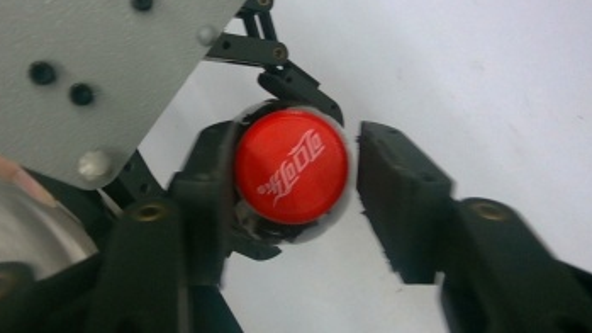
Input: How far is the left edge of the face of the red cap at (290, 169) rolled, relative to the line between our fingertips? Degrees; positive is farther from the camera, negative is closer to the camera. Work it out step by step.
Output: Normal (right, down, forward): (0.12, 0.06, -0.99)
Line between the fingertips: (1.00, 0.00, 0.09)
Result: -1
